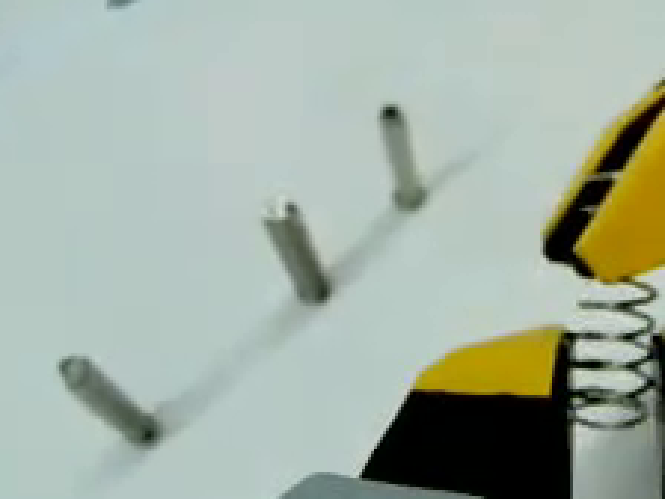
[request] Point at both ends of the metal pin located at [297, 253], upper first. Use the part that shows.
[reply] [276, 203] and [319, 302]
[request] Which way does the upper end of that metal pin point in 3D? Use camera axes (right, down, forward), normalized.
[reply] (-0.22, -0.61, -0.76)
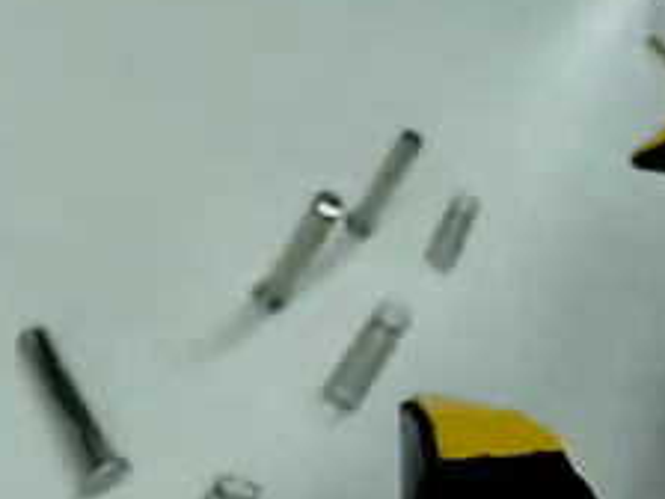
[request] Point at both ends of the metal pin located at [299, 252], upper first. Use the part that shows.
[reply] [333, 195] and [263, 307]
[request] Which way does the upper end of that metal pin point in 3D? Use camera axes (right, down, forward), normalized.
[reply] (0.42, -0.62, -0.66)
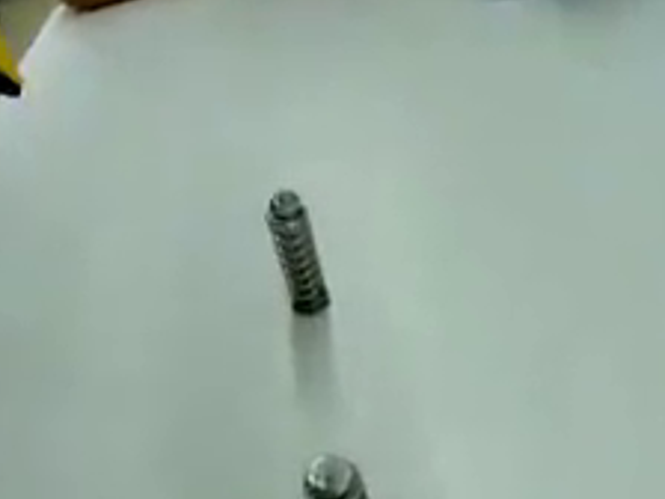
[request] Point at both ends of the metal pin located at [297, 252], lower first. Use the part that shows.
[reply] [315, 313] and [279, 191]
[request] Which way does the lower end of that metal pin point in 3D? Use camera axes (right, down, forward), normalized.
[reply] (0.16, 0.68, 0.71)
